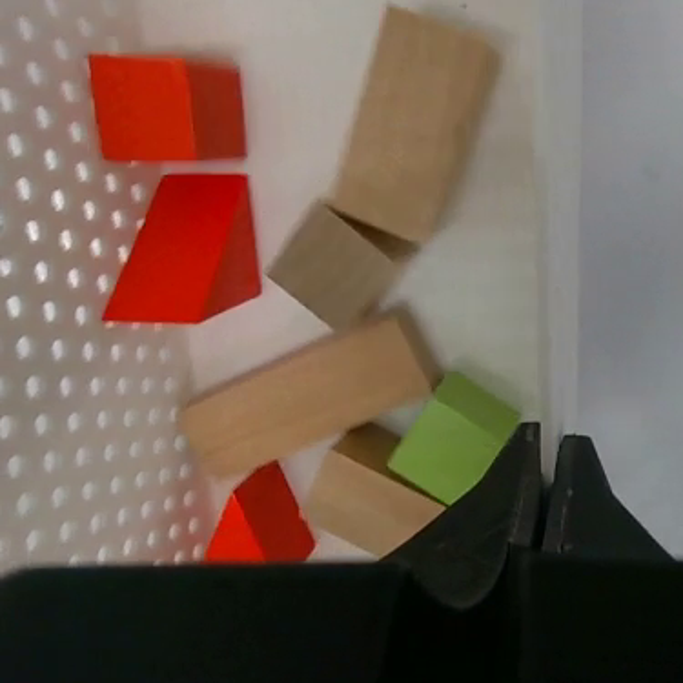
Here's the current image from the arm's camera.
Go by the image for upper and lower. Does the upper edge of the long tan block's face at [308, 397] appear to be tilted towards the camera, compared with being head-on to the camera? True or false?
true

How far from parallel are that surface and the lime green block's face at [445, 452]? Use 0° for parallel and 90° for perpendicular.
8°

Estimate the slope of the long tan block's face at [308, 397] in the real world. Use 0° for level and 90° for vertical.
15°

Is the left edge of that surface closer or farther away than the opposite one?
farther away

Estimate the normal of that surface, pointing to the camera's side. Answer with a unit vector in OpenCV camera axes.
(-0.26, 0.32, -0.91)

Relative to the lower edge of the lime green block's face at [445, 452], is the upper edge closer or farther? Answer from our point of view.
closer

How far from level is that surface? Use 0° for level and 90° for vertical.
23°

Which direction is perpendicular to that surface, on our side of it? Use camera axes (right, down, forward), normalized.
(-0.38, 0.31, -0.87)

